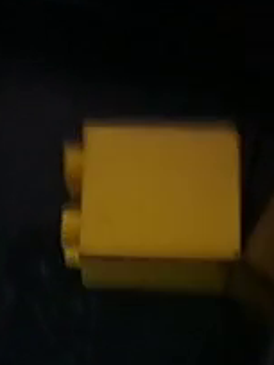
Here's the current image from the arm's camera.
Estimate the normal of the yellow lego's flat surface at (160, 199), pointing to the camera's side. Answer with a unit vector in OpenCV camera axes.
[0.07, -0.17, -0.98]
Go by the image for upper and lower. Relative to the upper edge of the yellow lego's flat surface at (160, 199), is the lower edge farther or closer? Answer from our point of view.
Closer
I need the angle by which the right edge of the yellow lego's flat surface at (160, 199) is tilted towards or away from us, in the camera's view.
Away by 6 deg
